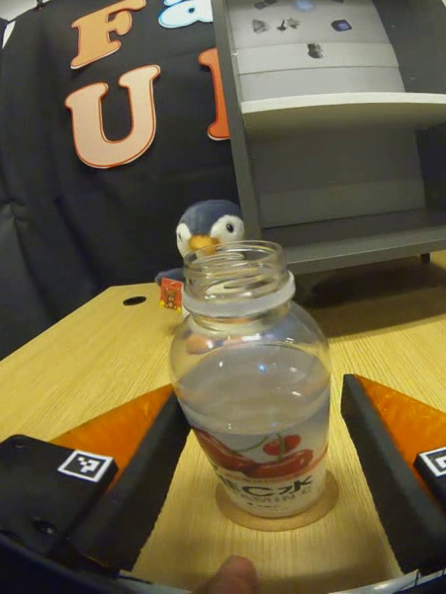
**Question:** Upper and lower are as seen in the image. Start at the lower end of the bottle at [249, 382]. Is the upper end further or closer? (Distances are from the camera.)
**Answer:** closer

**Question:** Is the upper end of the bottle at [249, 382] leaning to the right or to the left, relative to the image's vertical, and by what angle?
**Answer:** left by 11 deg

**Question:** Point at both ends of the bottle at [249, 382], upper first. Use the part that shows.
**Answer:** [226, 243] and [279, 517]

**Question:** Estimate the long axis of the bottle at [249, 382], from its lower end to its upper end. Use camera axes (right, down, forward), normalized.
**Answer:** x=-0.14, y=-0.98, z=-0.16

